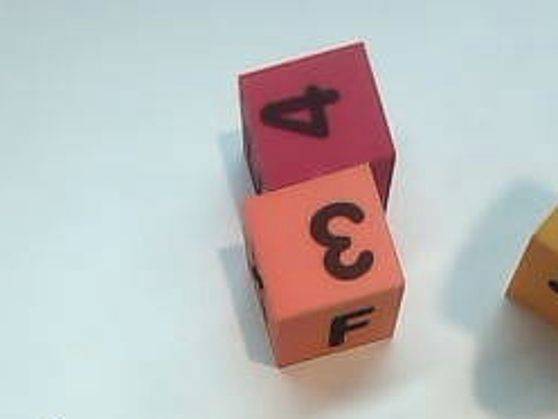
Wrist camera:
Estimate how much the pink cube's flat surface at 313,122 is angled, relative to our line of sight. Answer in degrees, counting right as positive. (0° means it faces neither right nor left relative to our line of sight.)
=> 0
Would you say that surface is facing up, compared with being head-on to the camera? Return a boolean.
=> true
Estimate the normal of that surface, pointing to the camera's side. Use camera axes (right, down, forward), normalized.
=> (-0.03, -0.47, -0.88)
